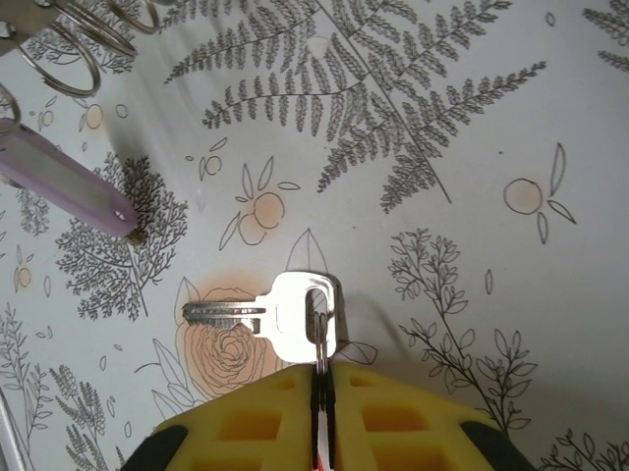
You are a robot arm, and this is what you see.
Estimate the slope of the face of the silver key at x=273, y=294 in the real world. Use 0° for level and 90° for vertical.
2 deg
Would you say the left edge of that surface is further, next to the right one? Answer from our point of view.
yes
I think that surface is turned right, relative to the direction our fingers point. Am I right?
no
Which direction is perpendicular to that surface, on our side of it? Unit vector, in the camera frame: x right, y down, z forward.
(-0.39, -0.04, -0.92)
